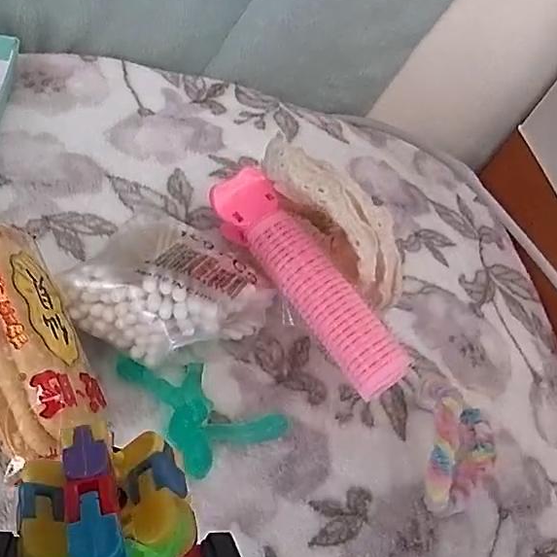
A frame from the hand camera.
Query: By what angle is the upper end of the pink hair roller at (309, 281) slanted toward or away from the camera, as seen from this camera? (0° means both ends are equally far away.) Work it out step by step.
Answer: Ends: upper (219, 181); lower (392, 386)
Axis, lower to upper (right, down, forward): (-0.59, -0.70, 0.40)
Result: 23° away
